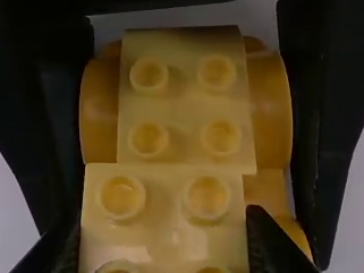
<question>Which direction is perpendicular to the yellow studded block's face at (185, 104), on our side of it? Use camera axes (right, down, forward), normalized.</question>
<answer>(0.03, -0.33, -0.94)</answer>
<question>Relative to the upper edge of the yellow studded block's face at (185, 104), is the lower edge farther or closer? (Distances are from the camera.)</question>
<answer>closer</answer>
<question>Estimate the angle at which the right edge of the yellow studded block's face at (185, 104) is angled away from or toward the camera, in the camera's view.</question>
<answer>away from the camera by 2°</answer>
